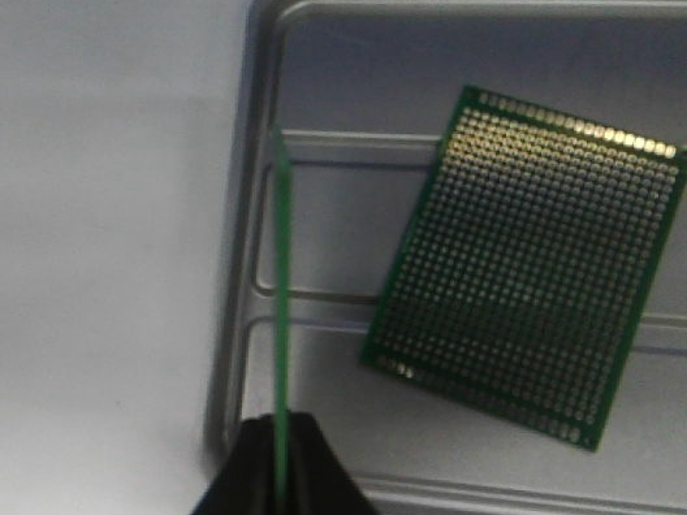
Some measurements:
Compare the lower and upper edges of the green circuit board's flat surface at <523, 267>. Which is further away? the upper edge
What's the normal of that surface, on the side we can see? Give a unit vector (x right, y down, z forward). [-0.02, -0.23, -0.97]
